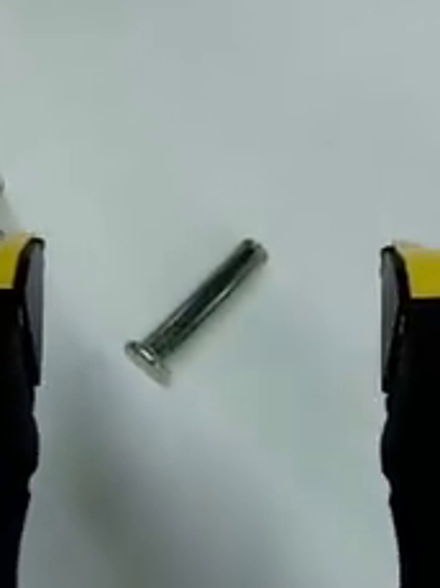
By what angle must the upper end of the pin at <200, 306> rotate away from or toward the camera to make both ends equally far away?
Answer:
turn it toward the camera by 17 deg
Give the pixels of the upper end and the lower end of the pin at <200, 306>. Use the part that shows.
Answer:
<259, 243> and <139, 365>
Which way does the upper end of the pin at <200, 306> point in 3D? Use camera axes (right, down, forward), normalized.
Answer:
x=0.63, y=-0.70, z=0.33
